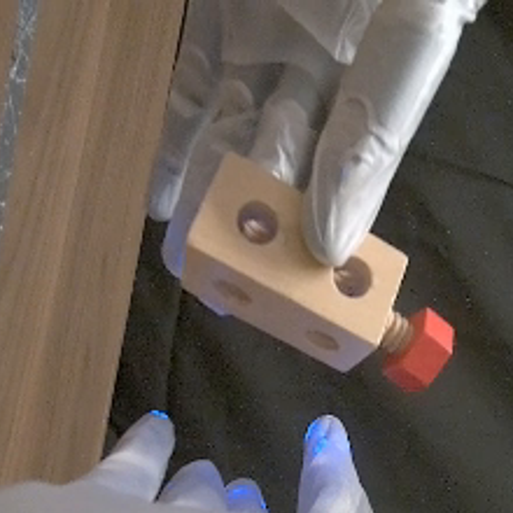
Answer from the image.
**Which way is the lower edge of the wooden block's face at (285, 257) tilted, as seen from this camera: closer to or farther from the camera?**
closer to the camera

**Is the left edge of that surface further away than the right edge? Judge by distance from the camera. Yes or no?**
no

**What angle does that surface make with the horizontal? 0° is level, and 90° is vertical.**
81 degrees

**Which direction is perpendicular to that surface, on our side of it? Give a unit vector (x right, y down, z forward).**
(0.13, -0.40, -0.91)

